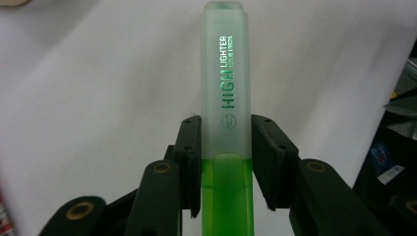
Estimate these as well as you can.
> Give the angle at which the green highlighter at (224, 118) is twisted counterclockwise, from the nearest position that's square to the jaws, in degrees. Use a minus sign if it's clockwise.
0
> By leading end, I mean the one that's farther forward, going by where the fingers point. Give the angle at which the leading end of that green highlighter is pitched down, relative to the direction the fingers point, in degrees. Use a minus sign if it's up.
-64
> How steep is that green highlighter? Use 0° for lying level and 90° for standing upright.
2°
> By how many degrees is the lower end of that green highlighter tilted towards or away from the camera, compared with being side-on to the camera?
Towards the camera by 11°
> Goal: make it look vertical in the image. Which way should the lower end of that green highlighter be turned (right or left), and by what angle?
Turn it left by 1°
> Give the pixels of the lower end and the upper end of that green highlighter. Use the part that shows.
(225, 235) and (222, 1)
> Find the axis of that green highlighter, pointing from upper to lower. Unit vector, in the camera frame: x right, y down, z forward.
(0.00, 0.99, -0.15)
